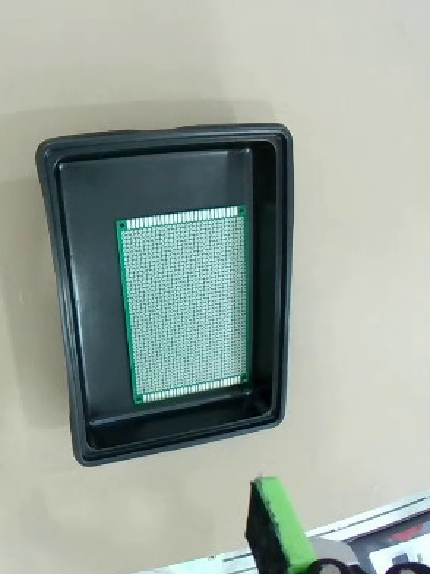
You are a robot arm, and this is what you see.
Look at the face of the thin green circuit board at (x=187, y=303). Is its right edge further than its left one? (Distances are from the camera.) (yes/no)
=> Yes
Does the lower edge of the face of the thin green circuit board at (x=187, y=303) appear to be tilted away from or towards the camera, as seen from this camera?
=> Away from the camera
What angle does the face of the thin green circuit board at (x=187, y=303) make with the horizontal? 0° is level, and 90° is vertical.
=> 1°
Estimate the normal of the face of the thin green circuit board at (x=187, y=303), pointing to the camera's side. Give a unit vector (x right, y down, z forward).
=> (0.37, 0.30, -0.88)
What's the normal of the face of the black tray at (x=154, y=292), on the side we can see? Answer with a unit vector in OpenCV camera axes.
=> (0.38, 0.30, -0.88)
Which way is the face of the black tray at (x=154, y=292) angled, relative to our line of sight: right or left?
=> Right
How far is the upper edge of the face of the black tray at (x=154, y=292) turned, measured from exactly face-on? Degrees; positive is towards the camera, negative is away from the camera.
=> 18
